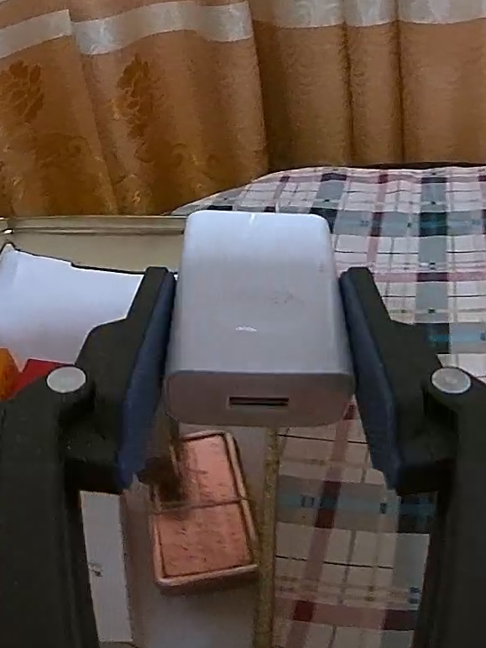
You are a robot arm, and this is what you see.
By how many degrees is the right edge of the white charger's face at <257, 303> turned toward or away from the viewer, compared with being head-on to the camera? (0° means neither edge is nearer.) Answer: 4 degrees away from the viewer
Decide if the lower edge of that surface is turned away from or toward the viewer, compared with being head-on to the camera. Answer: Toward the viewer
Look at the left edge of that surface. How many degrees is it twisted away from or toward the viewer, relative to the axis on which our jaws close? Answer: 2 degrees toward the viewer
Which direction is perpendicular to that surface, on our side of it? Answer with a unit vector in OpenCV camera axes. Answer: [0.03, -0.61, -0.79]
